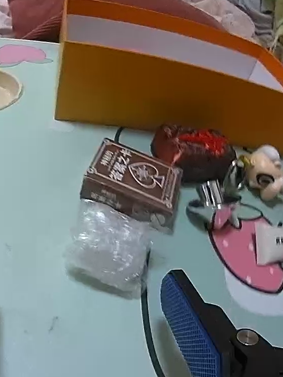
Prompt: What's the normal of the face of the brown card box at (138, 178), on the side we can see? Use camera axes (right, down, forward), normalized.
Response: x=0.33, y=-0.63, z=-0.70

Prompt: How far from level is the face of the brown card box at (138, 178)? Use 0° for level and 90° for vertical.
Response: 2°.

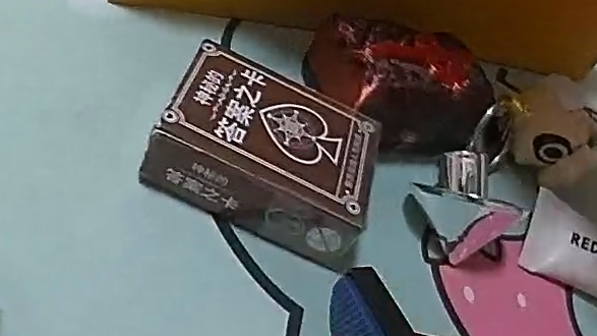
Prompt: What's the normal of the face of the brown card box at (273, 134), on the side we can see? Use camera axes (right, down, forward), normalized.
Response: x=0.42, y=-0.59, z=-0.69

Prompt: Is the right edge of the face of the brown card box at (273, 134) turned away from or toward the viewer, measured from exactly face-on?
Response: Away from the viewer.

